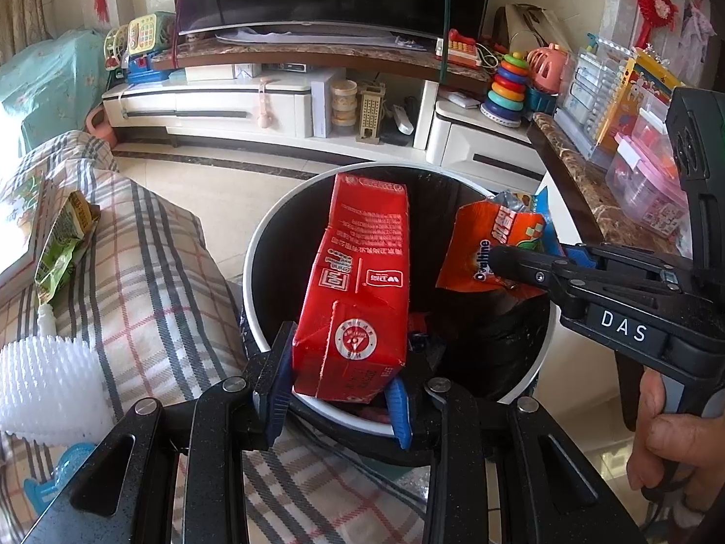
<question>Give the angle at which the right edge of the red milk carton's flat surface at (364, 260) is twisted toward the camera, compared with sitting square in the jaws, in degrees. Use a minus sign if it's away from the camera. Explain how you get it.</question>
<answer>Normal (right, down, forward): [0.12, -0.59, -0.80]
Line between the fingertips: [0.99, 0.00, 0.10]
Result: -2</answer>
